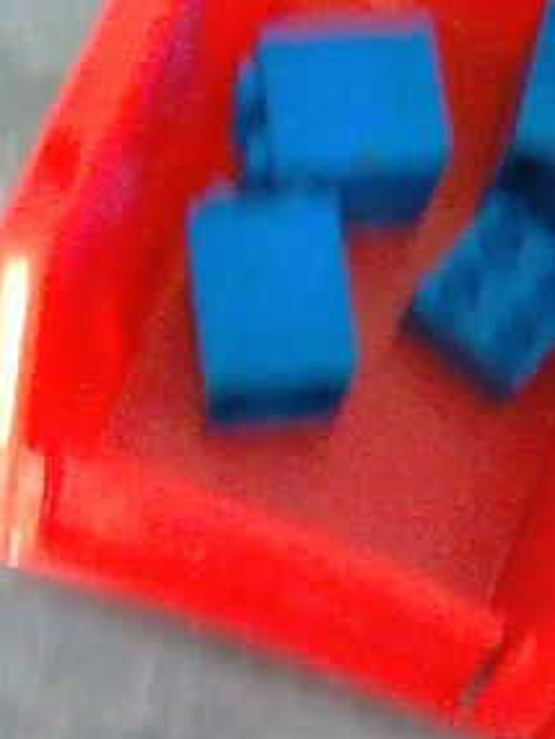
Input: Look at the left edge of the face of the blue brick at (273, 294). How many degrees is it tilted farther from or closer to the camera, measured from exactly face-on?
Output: 5 degrees closer.
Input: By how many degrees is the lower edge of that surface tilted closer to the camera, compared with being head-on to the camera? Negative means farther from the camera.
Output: 24
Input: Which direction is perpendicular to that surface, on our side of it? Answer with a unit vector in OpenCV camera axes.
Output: x=0.08, y=-0.35, z=-0.93
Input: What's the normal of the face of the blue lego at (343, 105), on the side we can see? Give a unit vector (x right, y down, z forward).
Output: x=0.08, y=-0.33, z=-0.94
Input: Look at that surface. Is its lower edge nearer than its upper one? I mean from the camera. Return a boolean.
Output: True
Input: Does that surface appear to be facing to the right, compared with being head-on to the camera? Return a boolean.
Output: True
